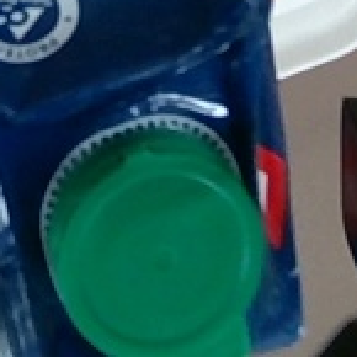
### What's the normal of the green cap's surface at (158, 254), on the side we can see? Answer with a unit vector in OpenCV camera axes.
x=-0.03, y=0.44, z=-0.90

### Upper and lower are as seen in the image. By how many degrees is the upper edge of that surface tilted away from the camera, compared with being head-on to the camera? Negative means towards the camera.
-30

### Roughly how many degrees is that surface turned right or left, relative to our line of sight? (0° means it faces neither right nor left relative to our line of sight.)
3 degrees left.

